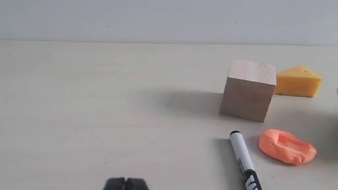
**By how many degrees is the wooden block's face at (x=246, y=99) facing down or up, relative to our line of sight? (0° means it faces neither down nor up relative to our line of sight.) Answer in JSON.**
{"direction": "down", "degrees": 31}

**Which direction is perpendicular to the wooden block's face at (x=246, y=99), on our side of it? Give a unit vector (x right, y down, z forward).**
x=-0.22, y=0.50, z=-0.84

